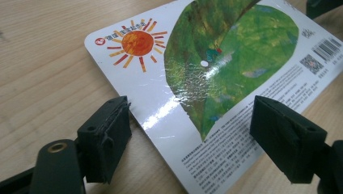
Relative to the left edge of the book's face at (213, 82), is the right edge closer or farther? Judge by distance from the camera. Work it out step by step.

Normal (right, down, forward): x=0.14, y=-0.42, z=-0.90
Result: Farther

